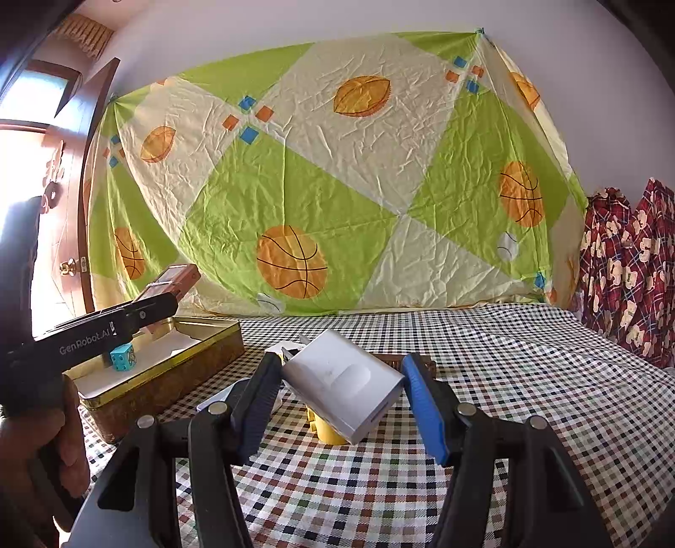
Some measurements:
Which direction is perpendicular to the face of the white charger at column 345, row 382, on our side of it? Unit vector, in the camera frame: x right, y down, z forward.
(-0.13, -0.75, -0.65)
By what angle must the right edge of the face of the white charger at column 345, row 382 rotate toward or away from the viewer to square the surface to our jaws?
turn it 7 degrees away from the viewer
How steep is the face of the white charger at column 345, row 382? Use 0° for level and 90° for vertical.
34 degrees
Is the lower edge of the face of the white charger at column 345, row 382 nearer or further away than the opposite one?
nearer
